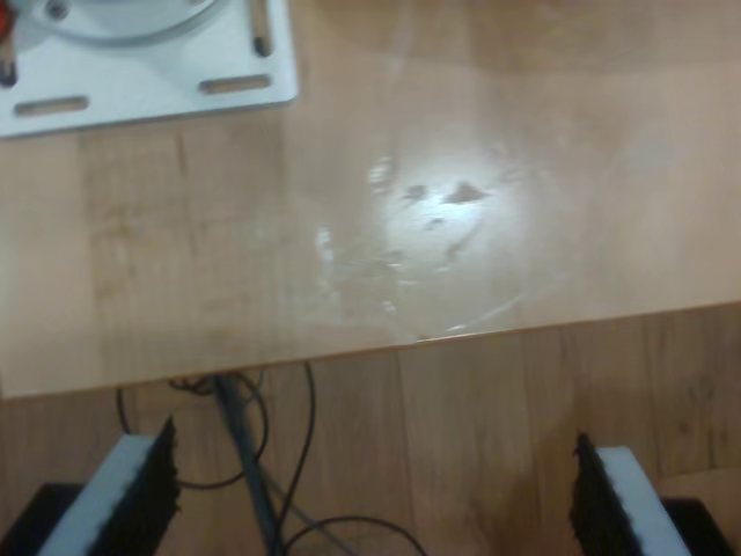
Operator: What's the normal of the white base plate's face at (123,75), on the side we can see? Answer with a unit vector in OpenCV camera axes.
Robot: [0.11, 0.01, -0.99]
